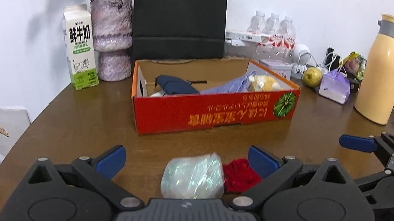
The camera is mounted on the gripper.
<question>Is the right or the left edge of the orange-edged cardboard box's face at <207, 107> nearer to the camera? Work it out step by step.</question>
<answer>Normal (right, down, forward): [0.25, 0.53, -0.81]
Result: the left edge</answer>
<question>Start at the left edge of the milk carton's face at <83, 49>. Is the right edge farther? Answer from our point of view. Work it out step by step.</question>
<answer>Normal (right, down, forward): [0.72, 0.36, -0.60]
Result: yes</answer>
